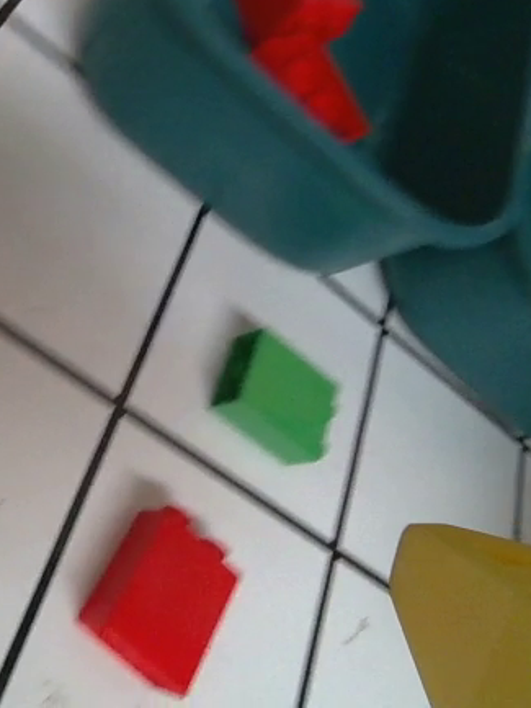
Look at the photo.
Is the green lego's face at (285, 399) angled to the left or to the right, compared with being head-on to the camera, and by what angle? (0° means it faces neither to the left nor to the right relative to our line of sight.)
45 degrees to the right
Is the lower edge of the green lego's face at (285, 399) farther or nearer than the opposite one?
nearer
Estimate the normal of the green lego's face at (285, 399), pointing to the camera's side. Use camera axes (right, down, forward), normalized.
x=0.68, y=-0.22, z=-0.70
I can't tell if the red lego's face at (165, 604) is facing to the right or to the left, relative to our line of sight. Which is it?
to the right
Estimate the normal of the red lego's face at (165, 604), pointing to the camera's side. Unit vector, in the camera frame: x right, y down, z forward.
x=0.68, y=-0.24, z=-0.70
